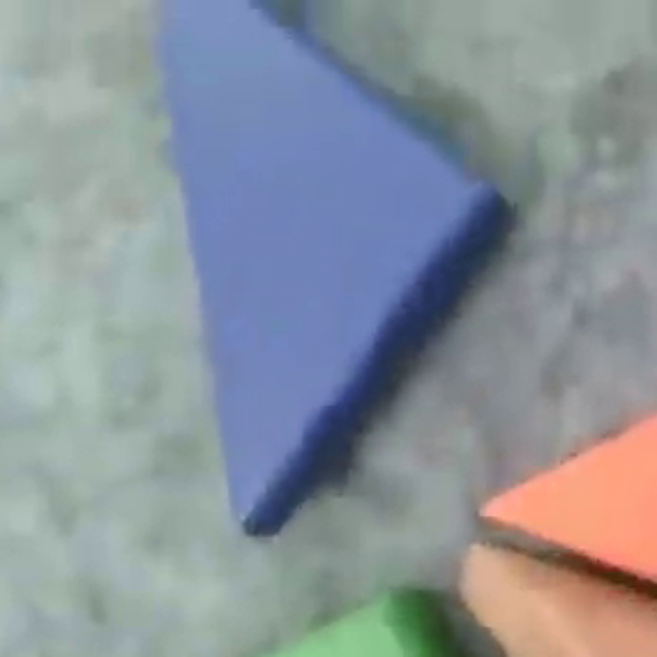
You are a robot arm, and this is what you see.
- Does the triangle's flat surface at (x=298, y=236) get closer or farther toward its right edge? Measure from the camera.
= closer
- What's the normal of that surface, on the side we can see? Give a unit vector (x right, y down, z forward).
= x=-0.46, y=-0.05, z=-0.89
